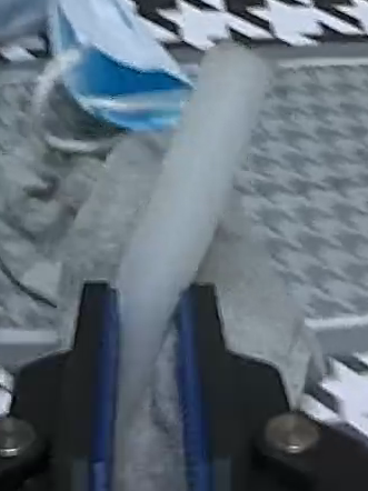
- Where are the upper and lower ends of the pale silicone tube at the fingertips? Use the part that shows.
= 247,50 and 102,419
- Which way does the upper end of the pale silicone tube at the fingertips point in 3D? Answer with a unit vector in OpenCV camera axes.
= x=0.35, y=-0.90, z=0.26
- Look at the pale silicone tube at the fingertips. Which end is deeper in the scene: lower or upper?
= Upper
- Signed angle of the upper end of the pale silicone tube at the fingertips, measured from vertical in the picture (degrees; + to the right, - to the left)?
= 21
